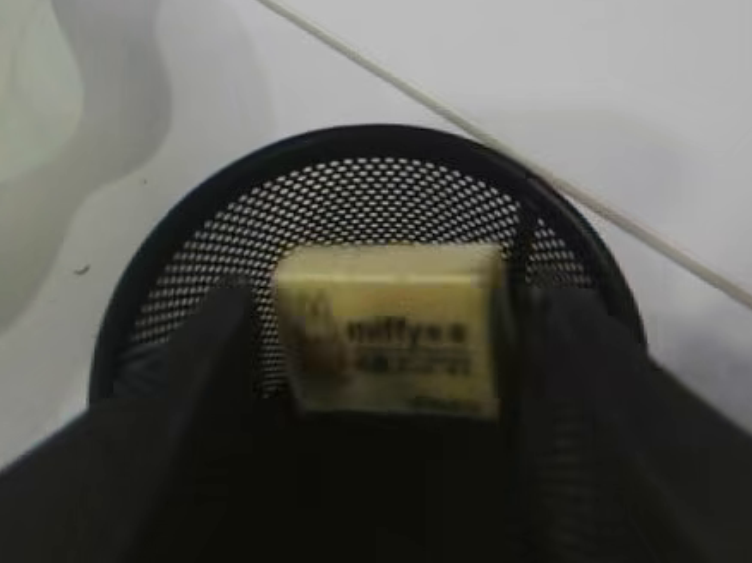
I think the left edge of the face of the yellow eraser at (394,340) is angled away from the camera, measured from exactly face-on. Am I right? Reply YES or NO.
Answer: YES
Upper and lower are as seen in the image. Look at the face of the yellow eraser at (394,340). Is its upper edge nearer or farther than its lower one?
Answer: Nearer.
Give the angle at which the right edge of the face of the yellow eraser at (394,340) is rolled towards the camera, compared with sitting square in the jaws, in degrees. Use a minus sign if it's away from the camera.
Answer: 15
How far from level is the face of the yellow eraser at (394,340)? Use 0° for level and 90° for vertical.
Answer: 55 degrees.
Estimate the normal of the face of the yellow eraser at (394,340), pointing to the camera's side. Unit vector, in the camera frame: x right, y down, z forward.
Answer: [-0.25, 0.48, -0.84]
